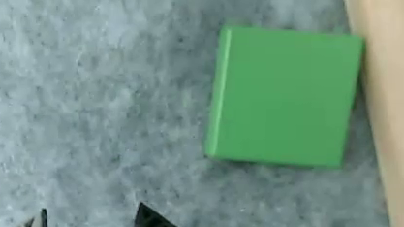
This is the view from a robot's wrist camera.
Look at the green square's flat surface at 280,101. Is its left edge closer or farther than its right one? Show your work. Normal (right, down, forward): [0.12, 0.03, -0.99]
Result: closer
